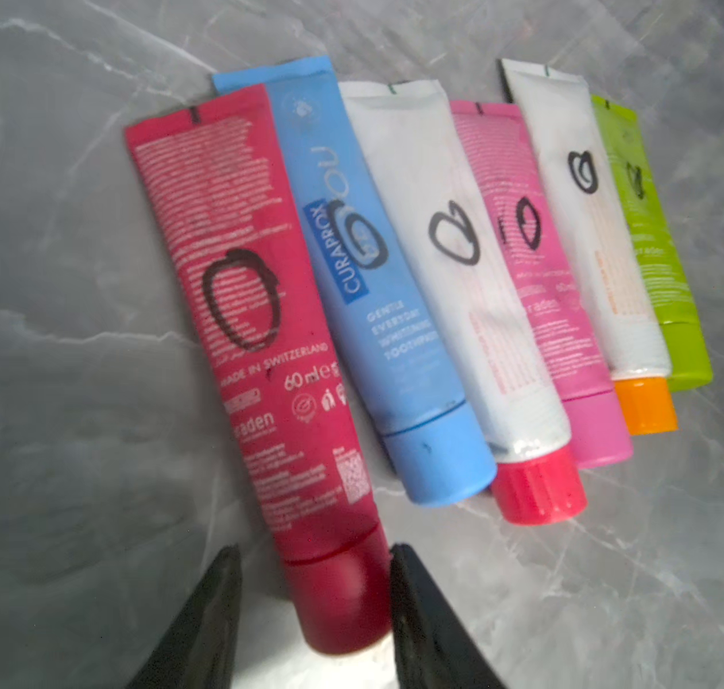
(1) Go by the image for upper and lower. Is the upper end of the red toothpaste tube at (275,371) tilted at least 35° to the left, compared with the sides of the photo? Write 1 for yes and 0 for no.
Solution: 0
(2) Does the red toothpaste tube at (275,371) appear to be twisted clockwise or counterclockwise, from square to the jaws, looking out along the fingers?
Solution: CCW.
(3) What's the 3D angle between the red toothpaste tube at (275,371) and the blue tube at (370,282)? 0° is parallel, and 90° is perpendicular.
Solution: 3°.
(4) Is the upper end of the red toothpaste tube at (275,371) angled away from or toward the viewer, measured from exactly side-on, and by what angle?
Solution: 9° away.
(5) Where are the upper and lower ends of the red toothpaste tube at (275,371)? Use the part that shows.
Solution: (188,102) and (364,647)
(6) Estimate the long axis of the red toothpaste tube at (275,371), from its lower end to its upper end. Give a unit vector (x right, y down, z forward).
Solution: (-0.35, -0.93, 0.10)
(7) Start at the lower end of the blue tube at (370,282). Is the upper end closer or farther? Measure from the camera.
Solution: Farther.
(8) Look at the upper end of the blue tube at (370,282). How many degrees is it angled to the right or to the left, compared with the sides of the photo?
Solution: 22° left.
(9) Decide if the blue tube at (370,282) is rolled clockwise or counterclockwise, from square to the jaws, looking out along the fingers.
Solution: CCW.
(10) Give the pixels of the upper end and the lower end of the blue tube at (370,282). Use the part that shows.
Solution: (272,38) and (457,501)
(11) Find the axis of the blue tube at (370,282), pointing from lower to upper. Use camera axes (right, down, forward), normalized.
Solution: (-0.37, -0.92, 0.14)
